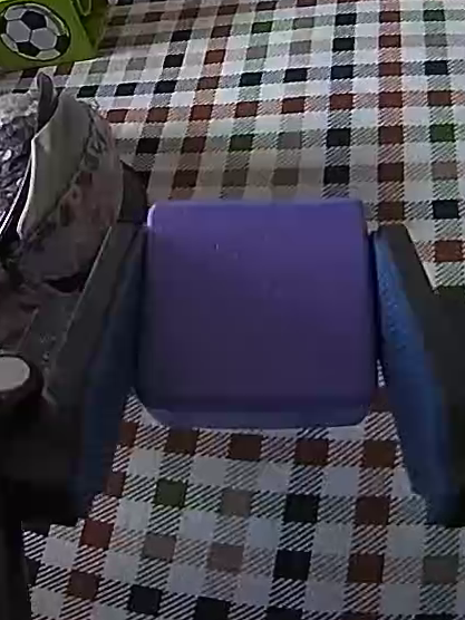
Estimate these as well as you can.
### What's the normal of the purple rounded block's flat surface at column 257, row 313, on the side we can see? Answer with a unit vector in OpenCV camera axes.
x=-0.09, y=-0.26, z=-0.96

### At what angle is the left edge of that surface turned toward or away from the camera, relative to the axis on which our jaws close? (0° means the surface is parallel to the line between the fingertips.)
Away from the camera by 4 degrees

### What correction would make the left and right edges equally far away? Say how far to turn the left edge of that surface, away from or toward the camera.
Turn it toward the camera by 3 degrees

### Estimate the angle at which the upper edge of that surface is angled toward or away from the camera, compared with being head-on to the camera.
Away from the camera by 15 degrees

